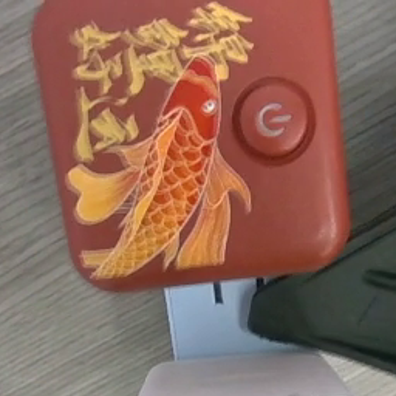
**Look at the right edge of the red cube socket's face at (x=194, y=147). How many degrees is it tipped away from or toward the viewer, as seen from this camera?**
Toward by 4°

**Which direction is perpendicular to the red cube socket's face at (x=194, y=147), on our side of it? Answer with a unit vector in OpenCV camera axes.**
x=-0.07, y=0.02, z=-1.00

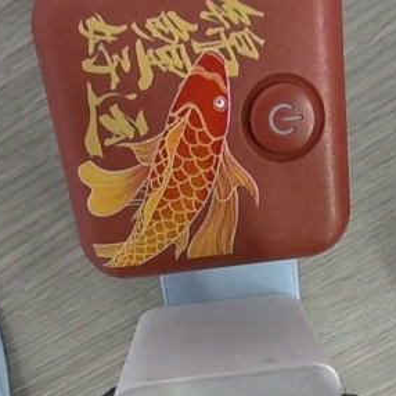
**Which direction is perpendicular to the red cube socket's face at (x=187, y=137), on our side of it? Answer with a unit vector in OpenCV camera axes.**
x=-0.04, y=0.16, z=-0.99

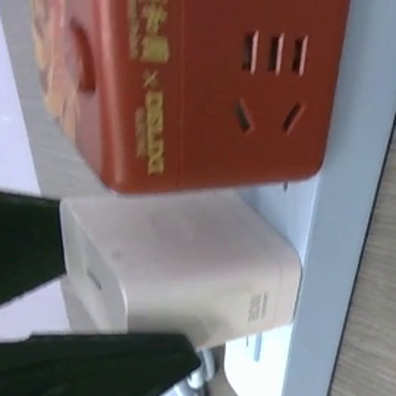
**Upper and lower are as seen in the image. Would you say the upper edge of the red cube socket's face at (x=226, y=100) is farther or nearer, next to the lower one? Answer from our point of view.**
Nearer

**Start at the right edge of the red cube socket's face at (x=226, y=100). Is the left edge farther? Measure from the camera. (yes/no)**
No

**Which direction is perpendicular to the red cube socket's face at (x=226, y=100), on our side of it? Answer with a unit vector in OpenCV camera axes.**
x=0.34, y=0.43, z=-0.84

